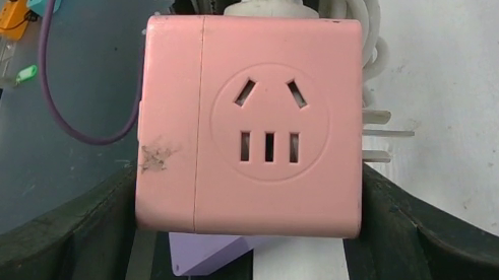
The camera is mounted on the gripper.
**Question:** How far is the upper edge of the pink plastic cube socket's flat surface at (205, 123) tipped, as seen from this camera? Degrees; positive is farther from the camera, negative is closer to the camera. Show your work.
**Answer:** Normal (right, down, forward): x=-0.02, y=-0.08, z=-1.00
Result: 7

